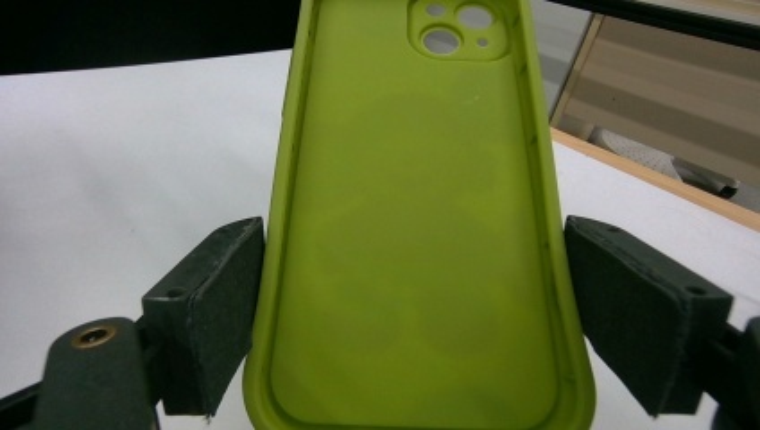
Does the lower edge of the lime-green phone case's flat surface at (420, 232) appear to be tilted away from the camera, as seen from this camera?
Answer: no
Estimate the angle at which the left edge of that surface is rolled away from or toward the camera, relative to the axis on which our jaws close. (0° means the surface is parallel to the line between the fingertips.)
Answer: 0°
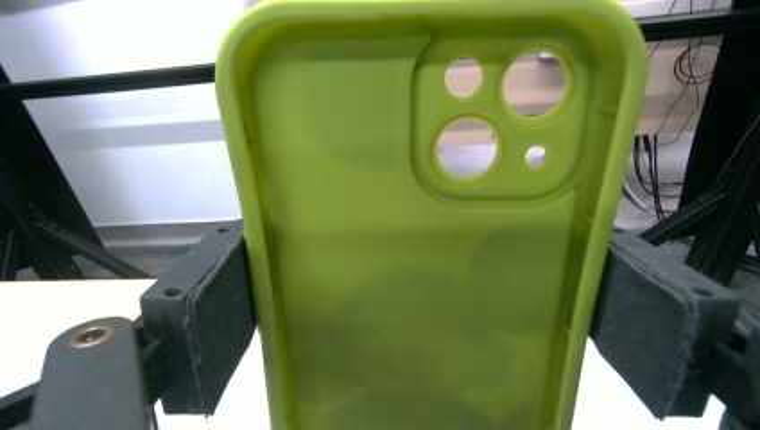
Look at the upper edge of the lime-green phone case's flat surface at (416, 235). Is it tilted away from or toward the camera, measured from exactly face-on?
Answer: toward the camera
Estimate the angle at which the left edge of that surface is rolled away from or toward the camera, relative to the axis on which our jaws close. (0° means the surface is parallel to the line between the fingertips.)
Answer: 0°
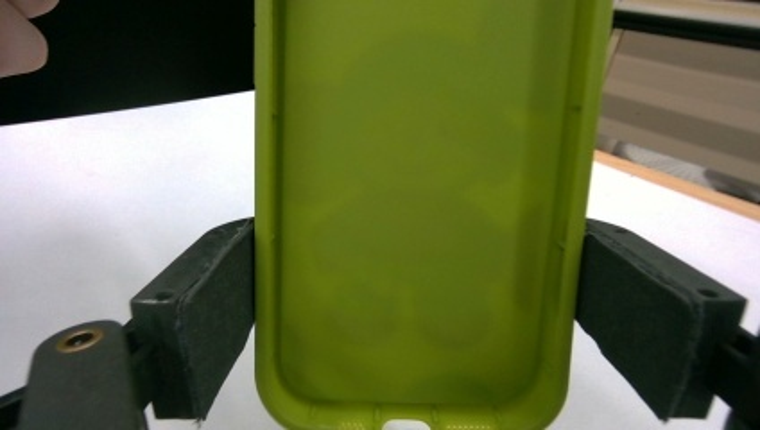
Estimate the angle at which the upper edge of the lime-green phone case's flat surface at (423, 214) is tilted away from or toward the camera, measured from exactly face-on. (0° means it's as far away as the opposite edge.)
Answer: 7° toward the camera
